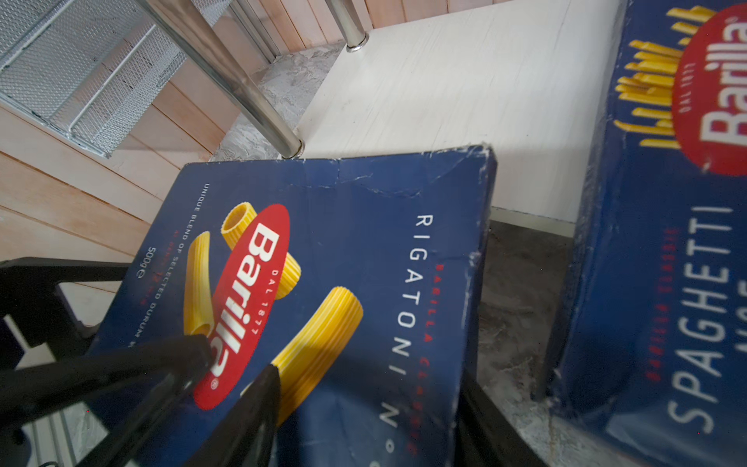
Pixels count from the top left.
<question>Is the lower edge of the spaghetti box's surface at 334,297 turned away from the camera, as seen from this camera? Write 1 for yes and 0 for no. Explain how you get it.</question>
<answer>Normal (right, down, forward): [-0.36, -0.40, -0.85]
Result: 0</answer>
